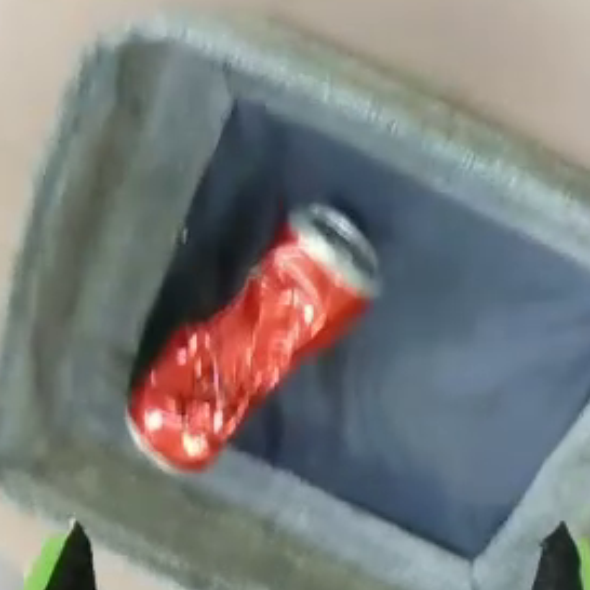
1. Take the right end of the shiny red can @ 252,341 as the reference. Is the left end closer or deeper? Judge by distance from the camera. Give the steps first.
Ends: left 141,448; right 363,235
Axis, right to left (right, down, forward): [-0.66, 0.63, 0.41]
Result: Deeper
